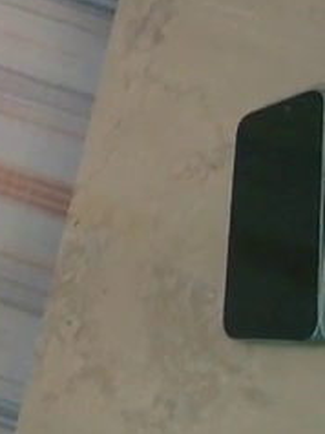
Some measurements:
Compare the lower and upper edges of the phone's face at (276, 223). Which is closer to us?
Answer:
Lower.
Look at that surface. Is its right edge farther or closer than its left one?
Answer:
Closer.
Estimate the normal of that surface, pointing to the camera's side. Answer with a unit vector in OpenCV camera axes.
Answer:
x=-0.82, y=-0.25, z=-0.51
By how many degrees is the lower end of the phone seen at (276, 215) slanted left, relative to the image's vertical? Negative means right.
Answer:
4
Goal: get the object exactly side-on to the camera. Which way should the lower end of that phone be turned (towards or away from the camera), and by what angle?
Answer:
Turn it 17° away from the camera.
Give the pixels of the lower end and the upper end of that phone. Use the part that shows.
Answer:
(267, 346) and (284, 88)
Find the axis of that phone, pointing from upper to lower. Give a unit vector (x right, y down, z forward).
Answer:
x=-0.13, y=0.96, z=-0.26
